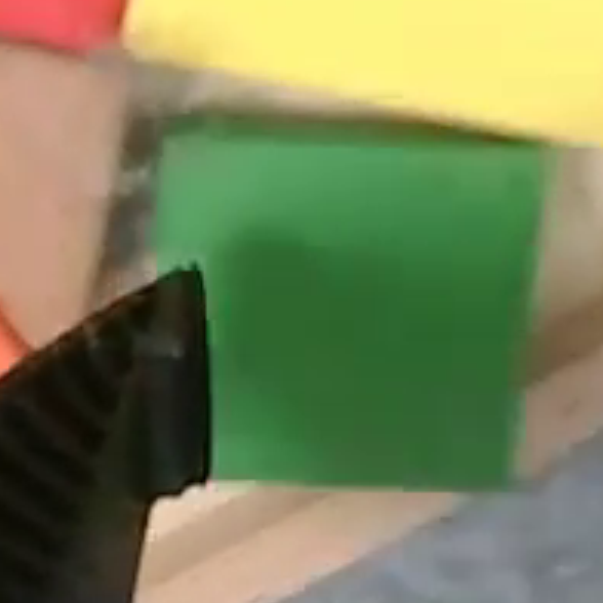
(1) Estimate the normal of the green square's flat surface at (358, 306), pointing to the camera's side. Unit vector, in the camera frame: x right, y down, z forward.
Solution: [0.04, 0.49, -0.87]
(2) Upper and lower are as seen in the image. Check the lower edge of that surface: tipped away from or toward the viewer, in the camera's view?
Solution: Away
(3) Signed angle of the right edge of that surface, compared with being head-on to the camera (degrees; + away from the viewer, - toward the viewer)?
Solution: 5
